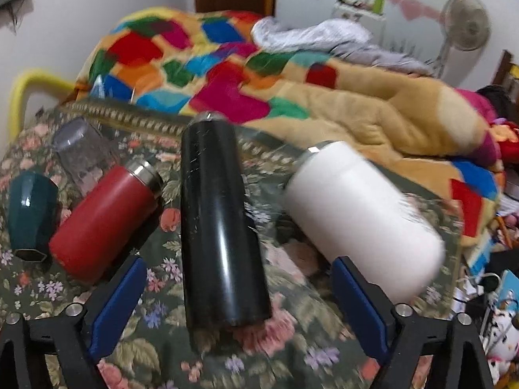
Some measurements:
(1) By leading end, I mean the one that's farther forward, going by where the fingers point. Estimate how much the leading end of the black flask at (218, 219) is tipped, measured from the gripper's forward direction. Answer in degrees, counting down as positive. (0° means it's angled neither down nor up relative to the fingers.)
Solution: -41
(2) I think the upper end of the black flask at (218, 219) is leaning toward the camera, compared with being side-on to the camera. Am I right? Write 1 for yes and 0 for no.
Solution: 0
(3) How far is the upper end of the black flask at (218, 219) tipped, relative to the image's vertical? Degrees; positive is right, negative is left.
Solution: -7
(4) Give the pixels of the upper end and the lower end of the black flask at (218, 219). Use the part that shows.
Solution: (207, 111) and (232, 326)
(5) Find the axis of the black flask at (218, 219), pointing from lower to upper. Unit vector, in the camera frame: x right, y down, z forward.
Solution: x=-0.19, y=-0.82, z=0.54
